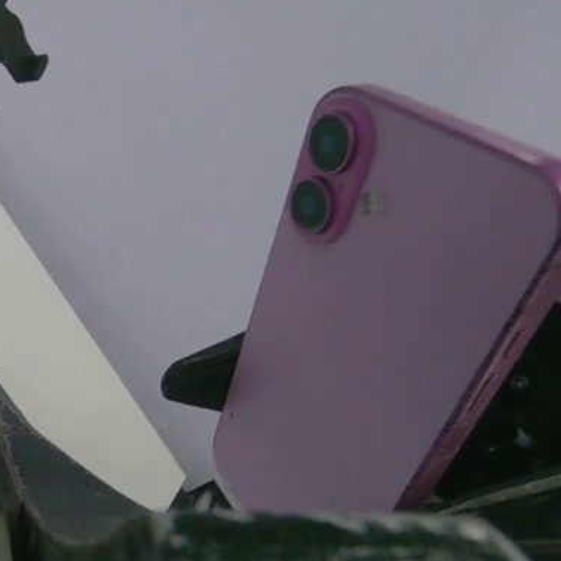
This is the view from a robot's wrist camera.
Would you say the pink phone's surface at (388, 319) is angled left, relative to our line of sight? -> Yep.
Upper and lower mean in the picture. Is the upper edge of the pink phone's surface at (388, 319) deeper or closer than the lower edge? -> Closer.
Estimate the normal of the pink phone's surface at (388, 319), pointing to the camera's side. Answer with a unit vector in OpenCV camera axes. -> (-0.76, 0.12, -0.64)
